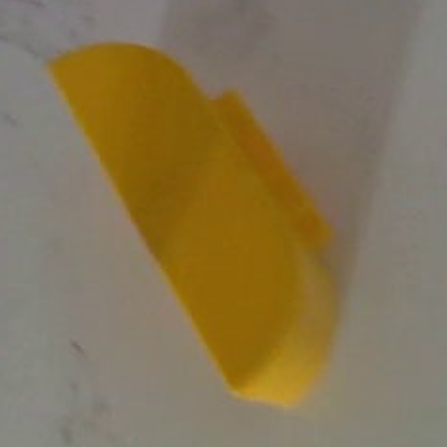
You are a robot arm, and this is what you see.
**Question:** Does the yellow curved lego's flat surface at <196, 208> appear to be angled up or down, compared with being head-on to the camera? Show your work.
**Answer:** Normal (right, down, forward): (-0.32, -0.28, -0.91)
Result: up

